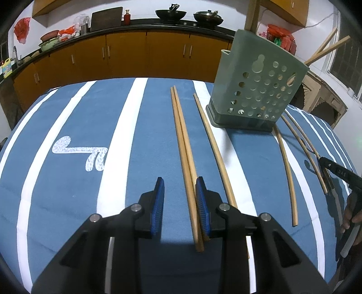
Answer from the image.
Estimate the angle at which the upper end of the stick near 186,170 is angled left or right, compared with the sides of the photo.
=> 10 deg left
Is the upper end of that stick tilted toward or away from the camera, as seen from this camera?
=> Away from the camera
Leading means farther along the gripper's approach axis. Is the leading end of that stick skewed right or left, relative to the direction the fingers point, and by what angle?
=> 9 deg left
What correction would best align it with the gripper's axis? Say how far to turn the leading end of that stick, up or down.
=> Turn it 35 deg down
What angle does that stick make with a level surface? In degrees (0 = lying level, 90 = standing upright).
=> 0 deg
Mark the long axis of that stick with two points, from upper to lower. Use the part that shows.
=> 171,87 and 200,252
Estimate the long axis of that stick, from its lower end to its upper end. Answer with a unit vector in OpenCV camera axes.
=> (-0.13, -0.76, 0.63)
